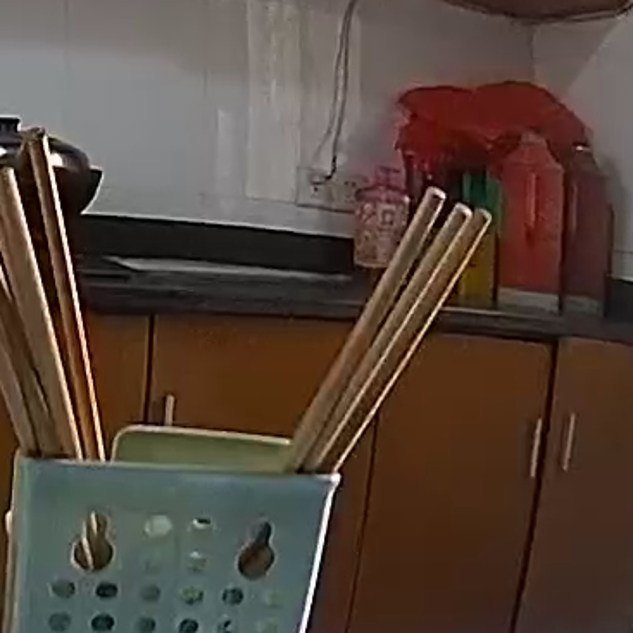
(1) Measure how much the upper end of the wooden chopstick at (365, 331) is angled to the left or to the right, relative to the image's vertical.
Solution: right by 29 degrees
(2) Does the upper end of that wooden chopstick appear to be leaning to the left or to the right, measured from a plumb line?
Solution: right
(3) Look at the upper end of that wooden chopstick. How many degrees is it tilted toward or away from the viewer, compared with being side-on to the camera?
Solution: toward by 10 degrees
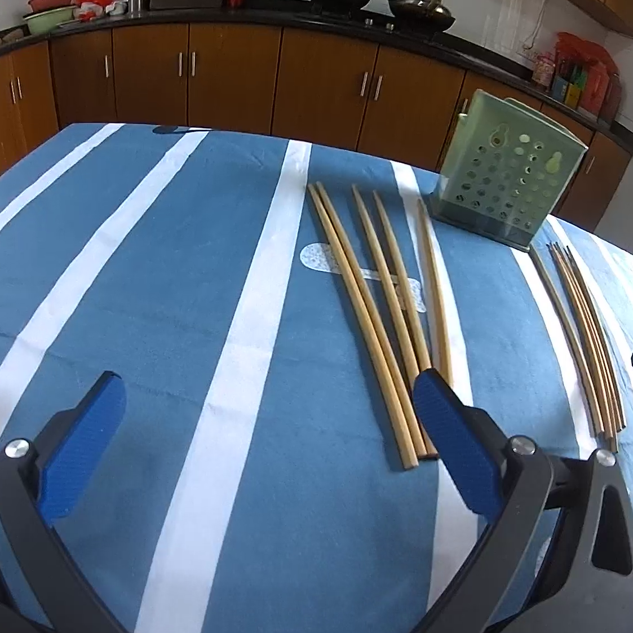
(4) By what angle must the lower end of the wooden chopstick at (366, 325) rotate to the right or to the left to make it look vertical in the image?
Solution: turn it left by 20 degrees
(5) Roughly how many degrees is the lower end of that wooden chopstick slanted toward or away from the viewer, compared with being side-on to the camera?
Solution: toward by 40 degrees
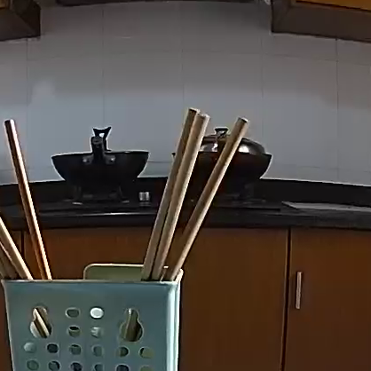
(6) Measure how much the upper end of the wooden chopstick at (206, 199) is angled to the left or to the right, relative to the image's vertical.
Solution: right by 24 degrees
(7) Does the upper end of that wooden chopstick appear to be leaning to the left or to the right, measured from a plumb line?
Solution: right
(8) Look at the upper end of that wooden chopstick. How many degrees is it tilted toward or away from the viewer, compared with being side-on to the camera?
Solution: toward by 9 degrees
